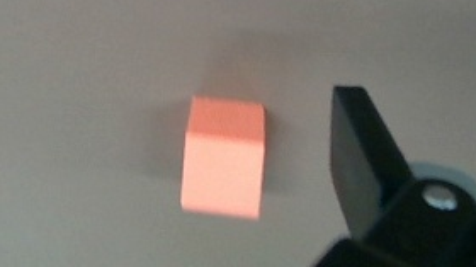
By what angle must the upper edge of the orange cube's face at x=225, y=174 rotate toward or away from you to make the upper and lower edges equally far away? Turn it away from me by 33°
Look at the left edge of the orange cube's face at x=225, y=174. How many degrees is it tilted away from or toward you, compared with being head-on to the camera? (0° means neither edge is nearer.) Away by 3°
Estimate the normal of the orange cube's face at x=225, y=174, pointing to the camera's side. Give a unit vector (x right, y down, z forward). [-0.03, 0.50, -0.87]
